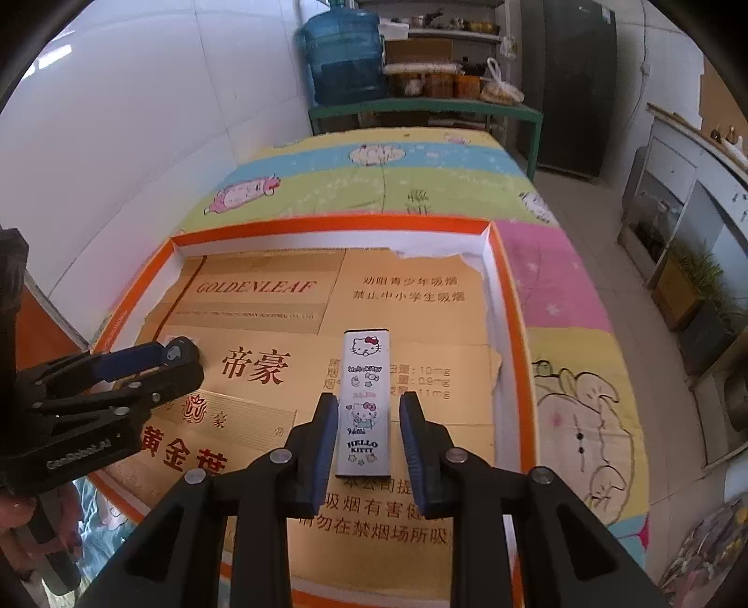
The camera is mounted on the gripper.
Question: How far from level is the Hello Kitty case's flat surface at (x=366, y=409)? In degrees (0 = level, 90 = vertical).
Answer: 3 degrees

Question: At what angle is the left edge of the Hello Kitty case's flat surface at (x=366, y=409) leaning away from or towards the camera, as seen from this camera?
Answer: Away by 9 degrees

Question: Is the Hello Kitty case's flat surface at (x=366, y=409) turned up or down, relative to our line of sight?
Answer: Up

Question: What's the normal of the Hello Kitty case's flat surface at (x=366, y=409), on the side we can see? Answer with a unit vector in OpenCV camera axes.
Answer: [-0.12, -0.64, -0.76]

